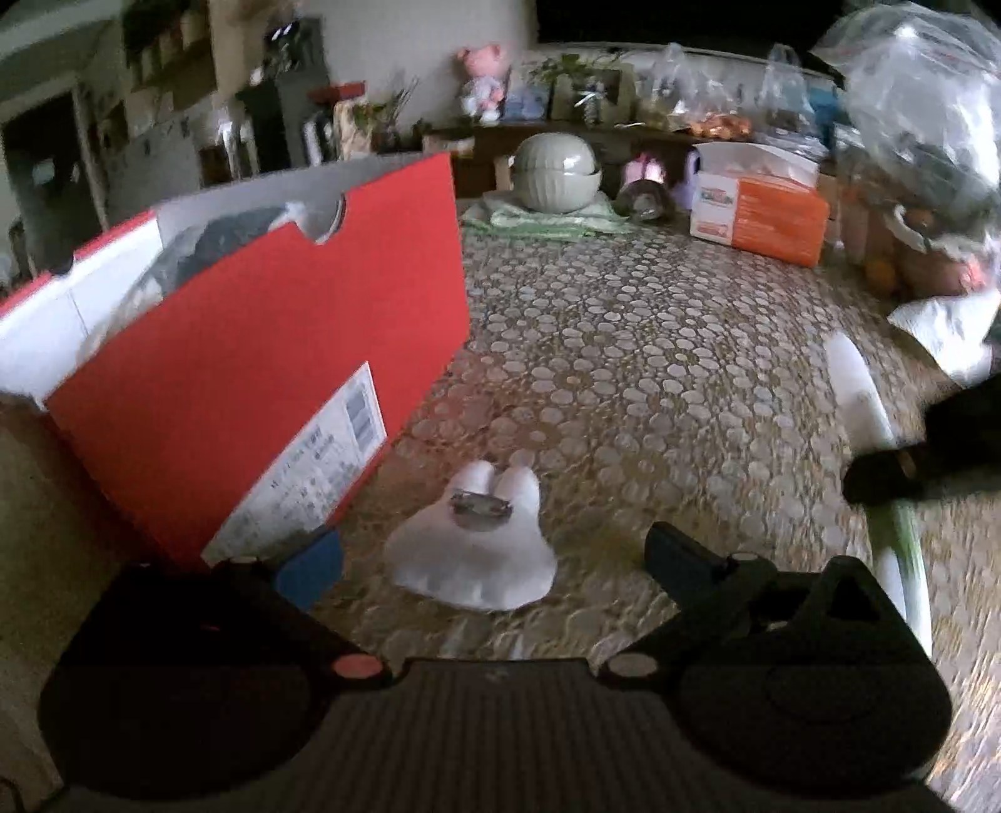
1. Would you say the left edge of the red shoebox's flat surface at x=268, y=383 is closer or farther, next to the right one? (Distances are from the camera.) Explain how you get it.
Normal (right, down, forward): x=0.94, y=0.18, z=-0.30
Result: Closer.
